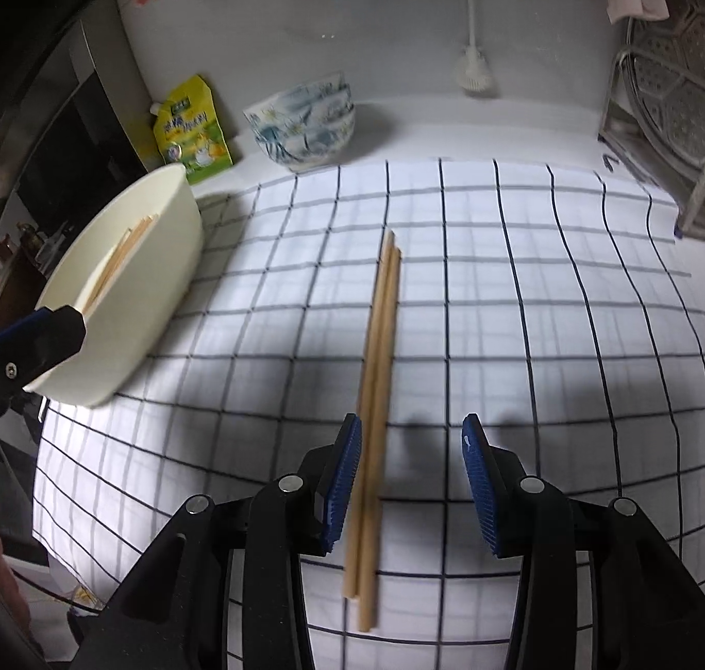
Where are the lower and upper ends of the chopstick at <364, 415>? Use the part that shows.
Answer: <351, 598> and <388, 230>
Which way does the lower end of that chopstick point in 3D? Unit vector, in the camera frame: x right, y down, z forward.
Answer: x=-0.14, y=0.85, z=-0.50
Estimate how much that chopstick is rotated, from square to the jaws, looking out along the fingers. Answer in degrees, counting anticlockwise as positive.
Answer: -4
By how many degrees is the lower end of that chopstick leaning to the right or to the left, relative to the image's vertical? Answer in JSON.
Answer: {"direction": "left", "degrees": 6}
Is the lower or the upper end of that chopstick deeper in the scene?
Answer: Upper.
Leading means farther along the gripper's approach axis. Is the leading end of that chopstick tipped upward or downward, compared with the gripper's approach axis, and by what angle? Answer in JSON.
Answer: {"direction": "up", "degrees": 47}
